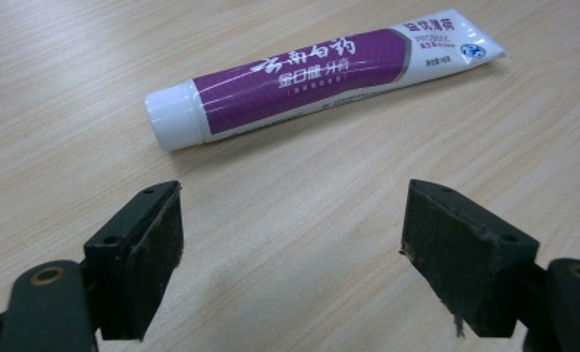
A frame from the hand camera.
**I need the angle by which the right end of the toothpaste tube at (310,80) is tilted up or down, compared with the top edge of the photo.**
Up by 16 degrees

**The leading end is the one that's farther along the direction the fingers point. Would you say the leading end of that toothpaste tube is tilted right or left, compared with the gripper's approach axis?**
Right

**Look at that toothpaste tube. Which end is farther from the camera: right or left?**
The right end

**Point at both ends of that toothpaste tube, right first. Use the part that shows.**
(503,24) and (153,126)

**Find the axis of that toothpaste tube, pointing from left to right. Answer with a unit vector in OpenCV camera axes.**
x=0.89, y=-0.33, z=0.30

